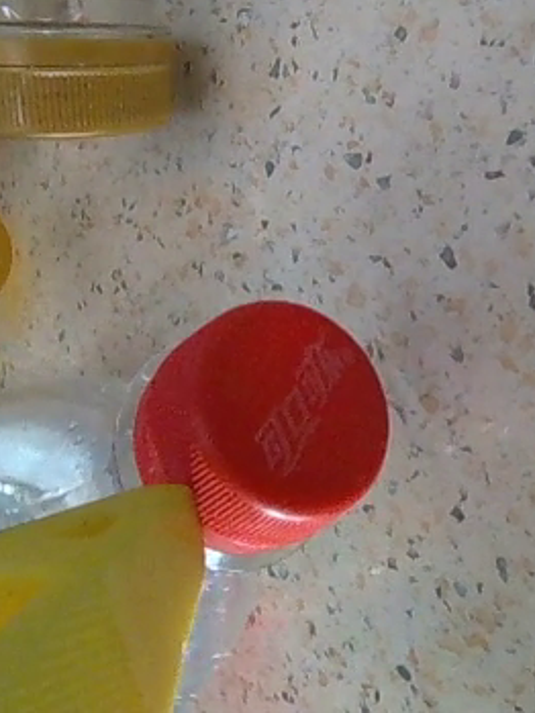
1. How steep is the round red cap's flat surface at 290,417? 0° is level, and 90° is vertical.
80 degrees
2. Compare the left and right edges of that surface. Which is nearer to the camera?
The left edge
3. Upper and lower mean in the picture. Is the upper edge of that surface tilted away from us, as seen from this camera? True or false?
True
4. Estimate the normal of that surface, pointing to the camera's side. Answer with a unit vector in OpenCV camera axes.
(0.30, -0.36, -0.88)
